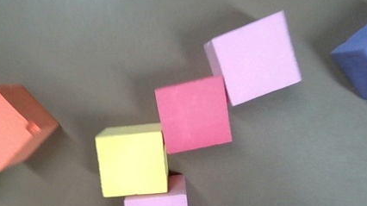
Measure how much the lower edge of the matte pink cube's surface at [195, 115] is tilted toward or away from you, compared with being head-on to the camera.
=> Away from me by 6°
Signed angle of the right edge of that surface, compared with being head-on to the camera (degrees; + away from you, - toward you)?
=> 5
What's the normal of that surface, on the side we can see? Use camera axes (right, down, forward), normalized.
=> (0.05, 0.07, -1.00)
